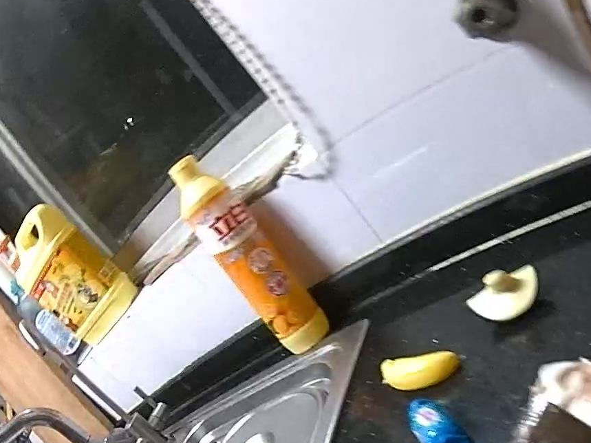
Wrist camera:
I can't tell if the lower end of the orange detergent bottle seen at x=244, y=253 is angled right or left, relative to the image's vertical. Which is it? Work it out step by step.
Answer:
Ends: lower x=316, y=343; upper x=176, y=162
Result: Right.
